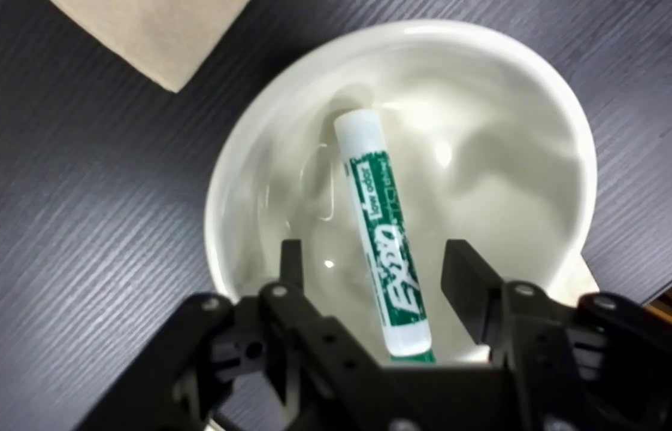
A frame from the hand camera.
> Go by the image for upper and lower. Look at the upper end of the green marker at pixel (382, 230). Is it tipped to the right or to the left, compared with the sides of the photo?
Left.
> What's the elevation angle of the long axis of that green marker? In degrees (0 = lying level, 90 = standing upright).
26 degrees.
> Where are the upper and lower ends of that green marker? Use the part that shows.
(355, 110) and (411, 355)
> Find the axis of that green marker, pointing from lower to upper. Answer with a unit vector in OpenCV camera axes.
x=-0.22, y=-0.98, z=0.01
